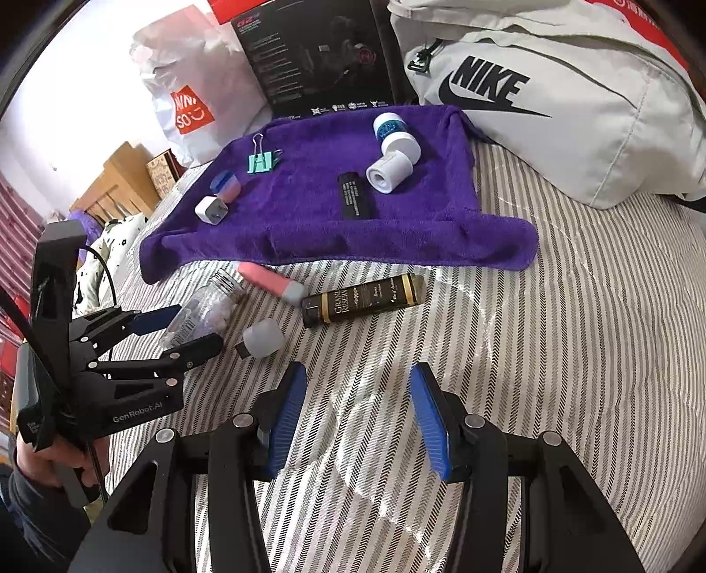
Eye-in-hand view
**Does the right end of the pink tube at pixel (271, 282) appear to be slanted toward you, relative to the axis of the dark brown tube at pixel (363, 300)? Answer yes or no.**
yes

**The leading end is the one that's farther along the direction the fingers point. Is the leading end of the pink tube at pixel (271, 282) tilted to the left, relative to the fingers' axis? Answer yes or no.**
yes

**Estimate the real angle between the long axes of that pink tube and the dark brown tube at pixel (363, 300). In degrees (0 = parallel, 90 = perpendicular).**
40 degrees

